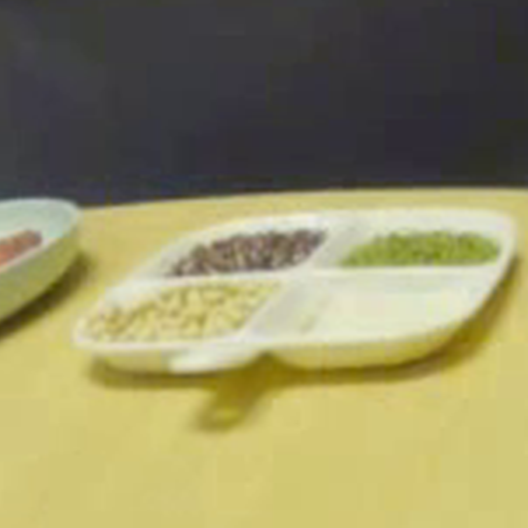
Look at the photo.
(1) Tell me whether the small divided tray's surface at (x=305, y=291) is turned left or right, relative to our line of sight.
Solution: Left.
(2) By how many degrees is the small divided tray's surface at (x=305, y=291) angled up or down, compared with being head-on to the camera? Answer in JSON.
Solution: {"direction": "up", "degrees": 69}
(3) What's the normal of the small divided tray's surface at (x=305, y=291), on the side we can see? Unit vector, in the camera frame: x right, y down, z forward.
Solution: (-0.15, -0.93, -0.32)
